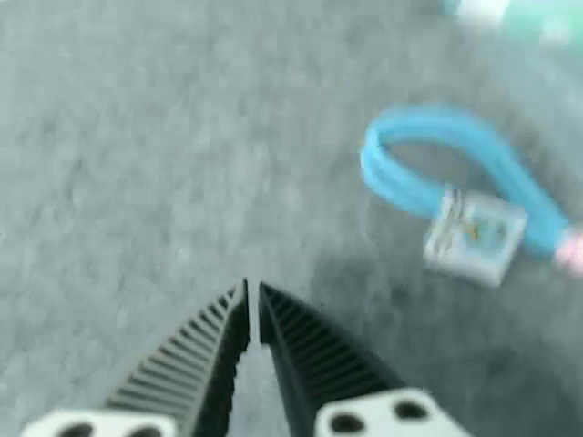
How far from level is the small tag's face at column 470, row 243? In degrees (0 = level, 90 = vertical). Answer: 7°.
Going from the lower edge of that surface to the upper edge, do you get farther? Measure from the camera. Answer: Yes.
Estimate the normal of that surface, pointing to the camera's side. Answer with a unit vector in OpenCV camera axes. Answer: x=-0.33, y=-0.29, z=-0.90
